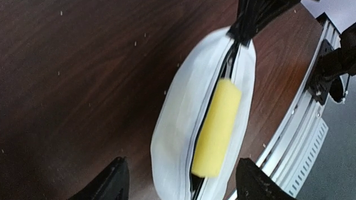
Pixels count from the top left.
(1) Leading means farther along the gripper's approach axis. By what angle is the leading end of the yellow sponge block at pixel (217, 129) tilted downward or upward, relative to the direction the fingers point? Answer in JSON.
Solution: {"direction": "up", "degrees": 46}
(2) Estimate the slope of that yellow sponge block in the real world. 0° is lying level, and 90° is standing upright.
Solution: 5 degrees
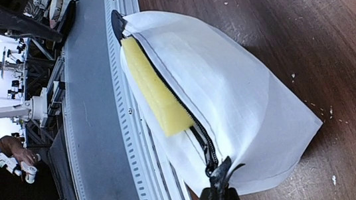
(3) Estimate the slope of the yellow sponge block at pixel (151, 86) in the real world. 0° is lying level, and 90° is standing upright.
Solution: 3 degrees
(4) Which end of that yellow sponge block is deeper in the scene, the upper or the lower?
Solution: upper
